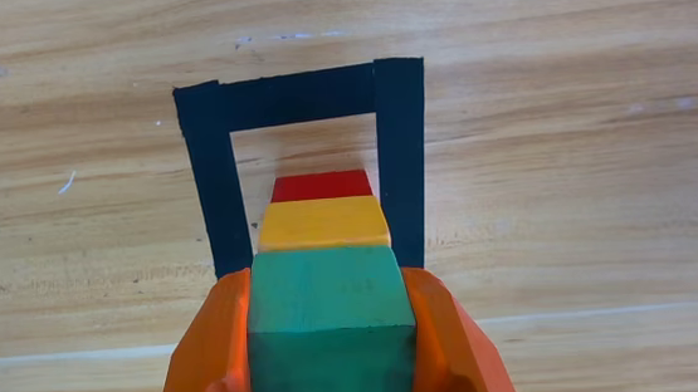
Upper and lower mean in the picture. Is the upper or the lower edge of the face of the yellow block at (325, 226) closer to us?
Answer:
Lower.
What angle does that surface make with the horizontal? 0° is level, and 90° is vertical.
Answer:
90 degrees.
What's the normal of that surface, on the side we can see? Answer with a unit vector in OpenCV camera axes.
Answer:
(-0.05, -0.93, -0.37)
